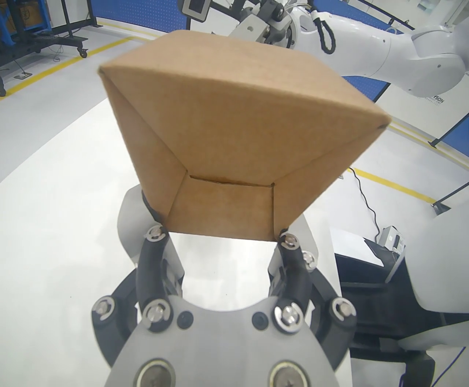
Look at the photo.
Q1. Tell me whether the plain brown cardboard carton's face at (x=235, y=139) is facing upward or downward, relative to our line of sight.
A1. Down

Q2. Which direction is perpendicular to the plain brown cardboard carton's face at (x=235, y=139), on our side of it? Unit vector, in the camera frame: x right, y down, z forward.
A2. [-0.06, 0.82, -0.57]

